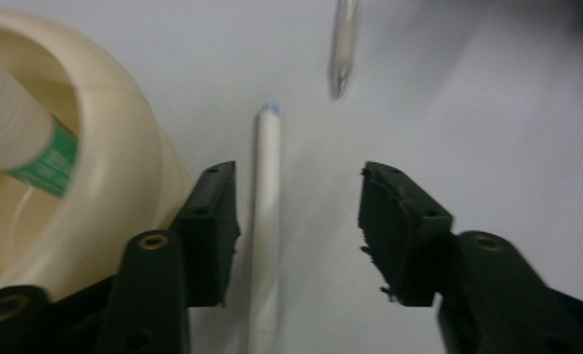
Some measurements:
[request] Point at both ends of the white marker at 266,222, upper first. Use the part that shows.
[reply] 271,103 and 262,353
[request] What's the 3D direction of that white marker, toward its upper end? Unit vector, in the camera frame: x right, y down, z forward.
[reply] (0.02, -0.96, 0.27)
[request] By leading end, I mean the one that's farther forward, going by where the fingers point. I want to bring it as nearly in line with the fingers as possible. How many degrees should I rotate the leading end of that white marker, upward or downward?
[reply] Turn it down by 57°.
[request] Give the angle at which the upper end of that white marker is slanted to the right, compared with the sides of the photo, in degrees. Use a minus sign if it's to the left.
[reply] 2
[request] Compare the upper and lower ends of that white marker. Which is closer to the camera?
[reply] Lower.
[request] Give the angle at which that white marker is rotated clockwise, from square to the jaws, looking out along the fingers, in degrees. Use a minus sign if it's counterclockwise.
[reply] 2
